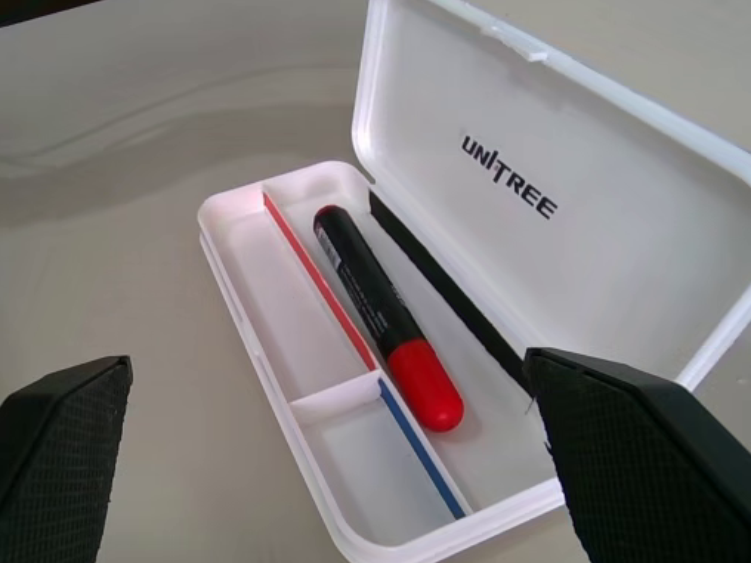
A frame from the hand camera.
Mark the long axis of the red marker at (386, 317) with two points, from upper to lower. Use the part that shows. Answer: (323, 208) and (451, 429)
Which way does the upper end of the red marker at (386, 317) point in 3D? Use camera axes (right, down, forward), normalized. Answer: [-0.40, -0.67, 0.63]
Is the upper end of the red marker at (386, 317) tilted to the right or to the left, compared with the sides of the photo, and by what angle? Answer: 30 deg left.
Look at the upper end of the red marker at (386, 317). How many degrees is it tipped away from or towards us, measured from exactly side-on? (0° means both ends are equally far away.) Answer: 37 deg away.
